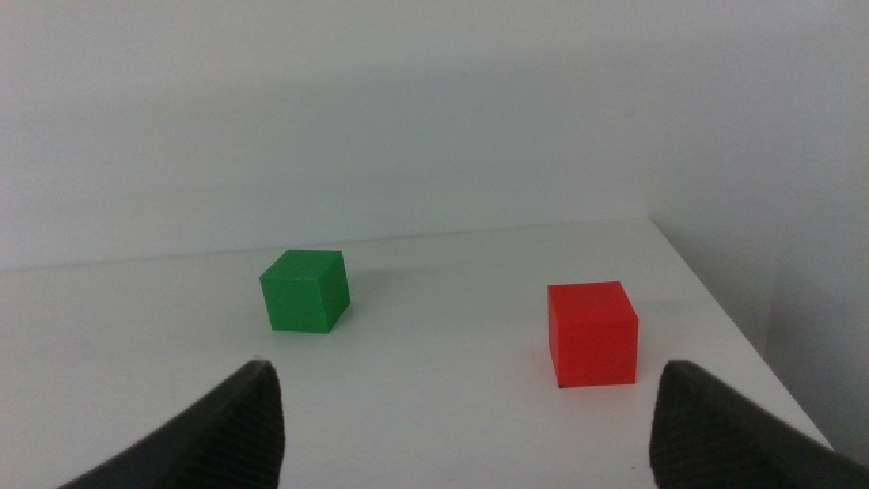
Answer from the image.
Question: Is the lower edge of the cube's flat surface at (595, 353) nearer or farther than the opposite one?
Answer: farther

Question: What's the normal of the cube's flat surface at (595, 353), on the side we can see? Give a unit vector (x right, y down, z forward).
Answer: [-0.02, 0.47, -0.88]

